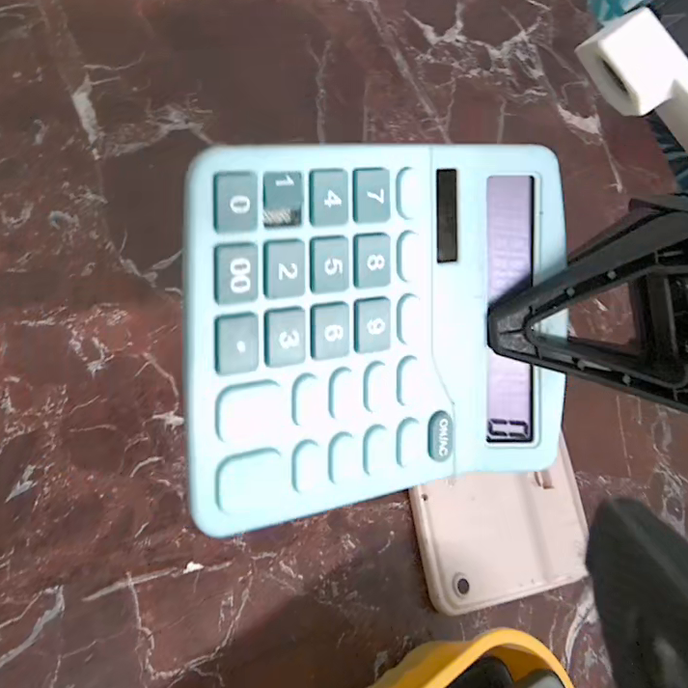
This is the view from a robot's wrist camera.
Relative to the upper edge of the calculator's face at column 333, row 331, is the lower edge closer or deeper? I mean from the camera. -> deeper
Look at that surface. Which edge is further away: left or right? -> the right edge
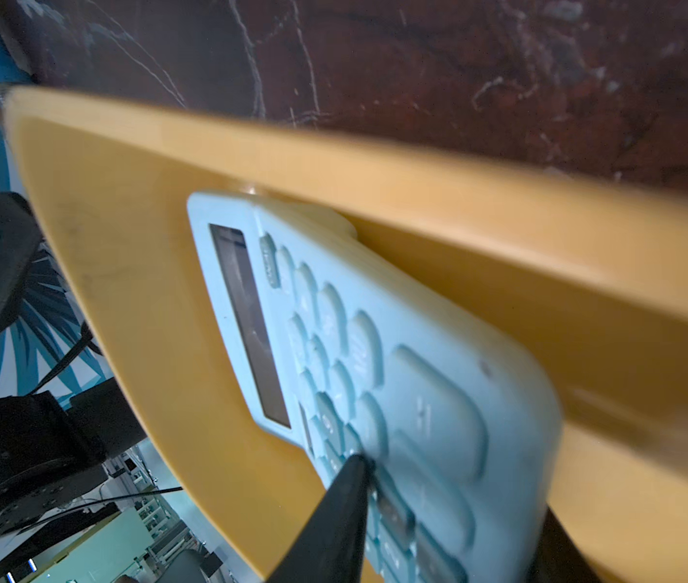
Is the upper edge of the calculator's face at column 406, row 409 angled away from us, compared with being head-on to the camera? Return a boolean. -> false
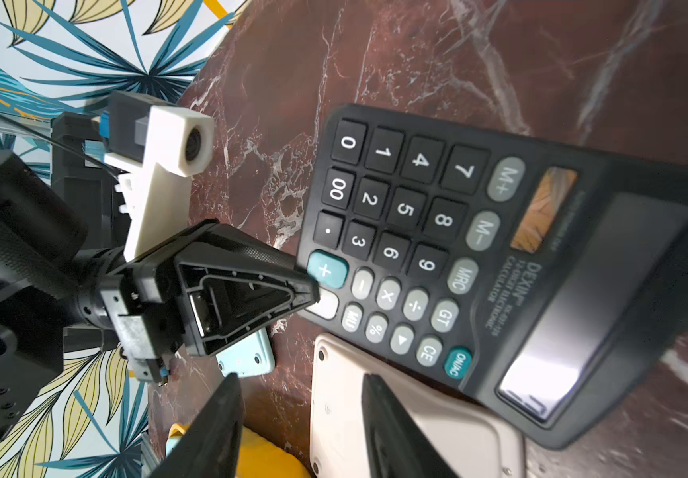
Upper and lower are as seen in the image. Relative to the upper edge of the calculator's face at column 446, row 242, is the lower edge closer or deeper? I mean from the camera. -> deeper
